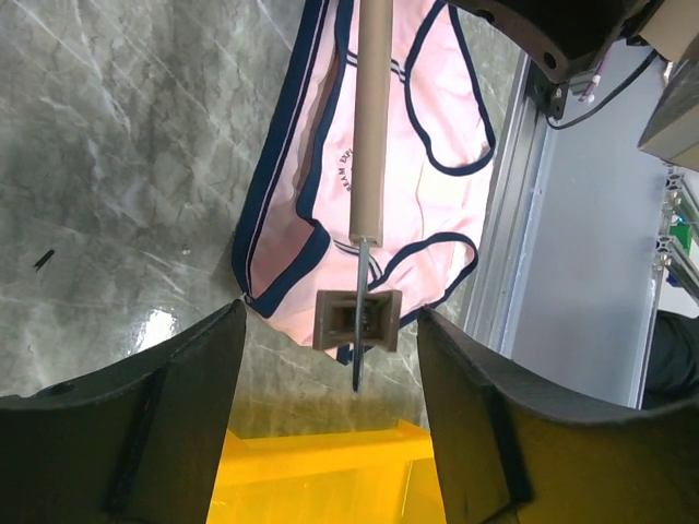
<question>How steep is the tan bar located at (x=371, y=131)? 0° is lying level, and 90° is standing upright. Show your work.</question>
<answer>Ends: lower (x=364, y=245); upper (x=378, y=0)
Axis, upper to lower (right, down, forward): (-0.06, 1.00, -0.04)
Up: (0.63, 0.06, -0.77)
Result: 3 degrees.</answer>
